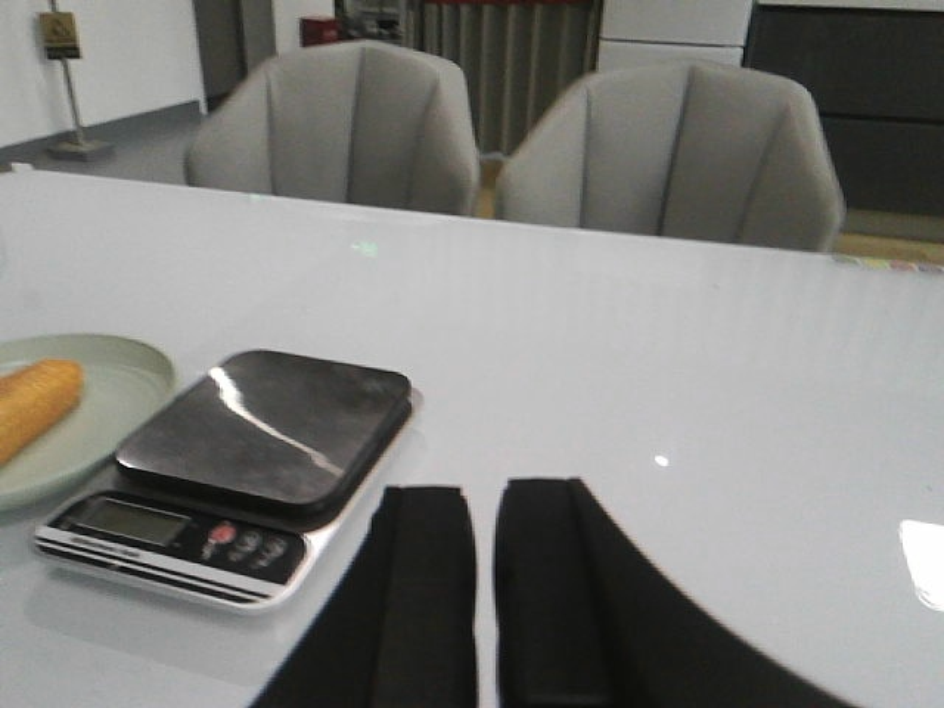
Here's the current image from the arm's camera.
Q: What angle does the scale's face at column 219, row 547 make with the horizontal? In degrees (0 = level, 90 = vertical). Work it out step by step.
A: Normal (right, down, forward): (-0.01, -0.81, -0.58)
Up: (0.01, -0.87, -0.49)
Result: 7 degrees
